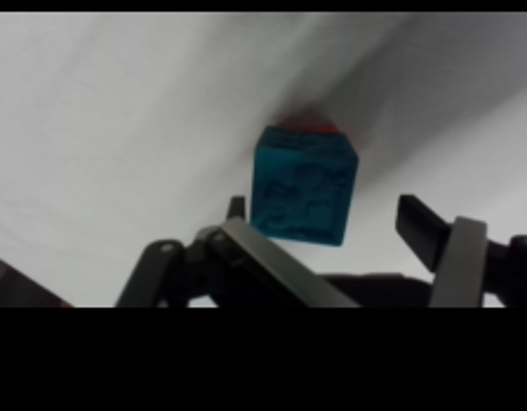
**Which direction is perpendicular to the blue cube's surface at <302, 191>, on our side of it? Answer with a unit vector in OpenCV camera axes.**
x=-0.10, y=0.42, z=-0.90

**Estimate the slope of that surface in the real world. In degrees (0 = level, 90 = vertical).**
5 degrees

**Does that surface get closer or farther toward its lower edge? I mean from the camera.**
farther

